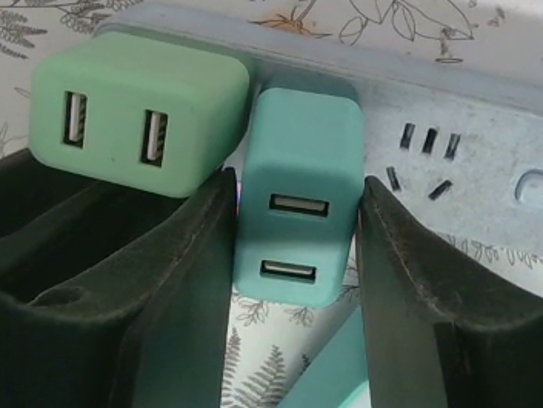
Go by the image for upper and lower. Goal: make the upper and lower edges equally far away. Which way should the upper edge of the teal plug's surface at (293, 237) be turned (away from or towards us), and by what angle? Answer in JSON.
{"turn": "away", "degrees": 35}
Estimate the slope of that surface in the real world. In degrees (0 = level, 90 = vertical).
5°
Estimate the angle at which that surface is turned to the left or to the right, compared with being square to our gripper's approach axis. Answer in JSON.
{"direction": "left", "degrees": 5}
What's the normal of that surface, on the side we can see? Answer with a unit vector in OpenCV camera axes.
x=-0.12, y=0.53, z=-0.84
